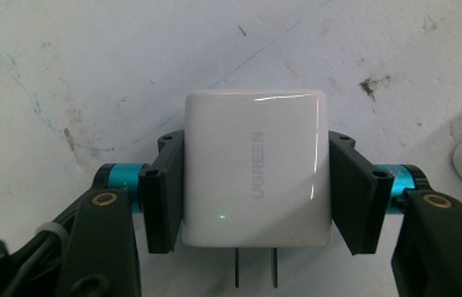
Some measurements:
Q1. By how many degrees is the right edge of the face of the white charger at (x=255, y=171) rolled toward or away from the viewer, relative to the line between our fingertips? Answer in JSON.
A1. {"direction": "toward", "degrees": 1}

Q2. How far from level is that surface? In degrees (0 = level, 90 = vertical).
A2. 4 deg

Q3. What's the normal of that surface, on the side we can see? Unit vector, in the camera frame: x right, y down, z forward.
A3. x=-0.02, y=-0.05, z=-1.00

